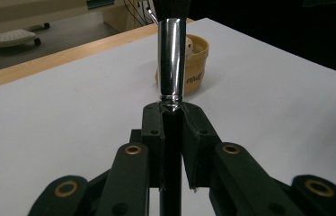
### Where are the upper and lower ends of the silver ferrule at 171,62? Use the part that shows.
172,18 and 171,103

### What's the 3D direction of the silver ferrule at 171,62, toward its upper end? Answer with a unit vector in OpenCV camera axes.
[0.01, -0.99, -0.14]

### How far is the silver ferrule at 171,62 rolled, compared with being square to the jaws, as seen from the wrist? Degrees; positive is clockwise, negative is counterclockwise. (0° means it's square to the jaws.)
0

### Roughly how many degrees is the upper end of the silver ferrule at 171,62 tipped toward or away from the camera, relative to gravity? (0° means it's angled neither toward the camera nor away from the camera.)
37° away from the camera

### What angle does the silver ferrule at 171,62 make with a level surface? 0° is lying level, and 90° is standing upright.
53°

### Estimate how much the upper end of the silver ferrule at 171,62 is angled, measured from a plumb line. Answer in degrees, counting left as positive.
6

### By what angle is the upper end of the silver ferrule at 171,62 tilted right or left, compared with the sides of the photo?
1° right

